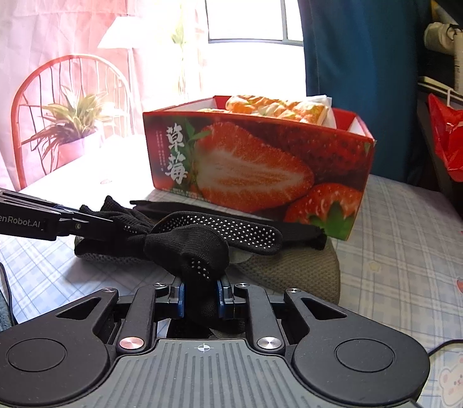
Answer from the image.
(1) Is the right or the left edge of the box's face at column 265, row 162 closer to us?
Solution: The right edge
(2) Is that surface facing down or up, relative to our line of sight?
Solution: Down
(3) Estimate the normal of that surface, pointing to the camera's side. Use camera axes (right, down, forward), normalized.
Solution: [-0.43, 0.47, -0.77]
